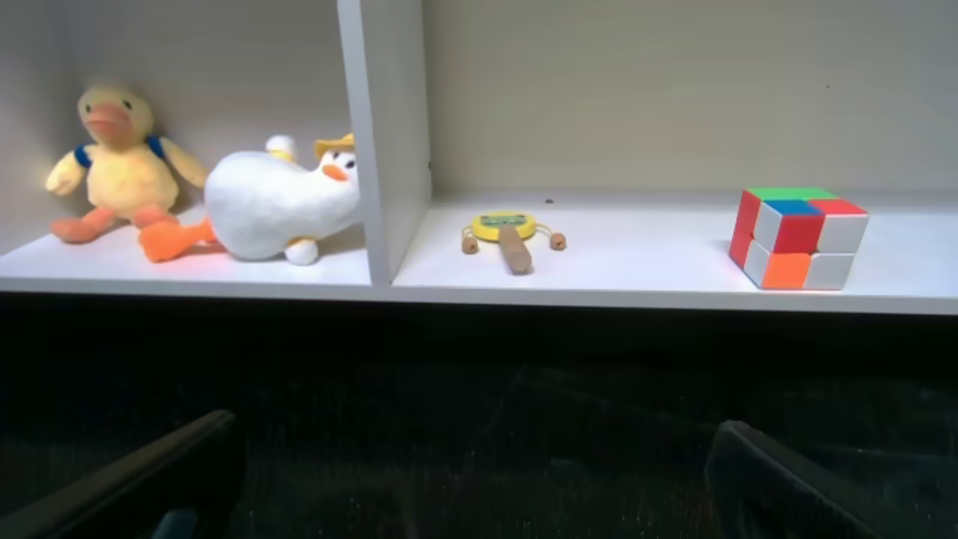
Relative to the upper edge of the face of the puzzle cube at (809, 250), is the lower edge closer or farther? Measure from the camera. farther
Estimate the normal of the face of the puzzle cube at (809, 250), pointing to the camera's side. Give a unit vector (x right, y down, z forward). (-0.09, 0.46, -0.88)
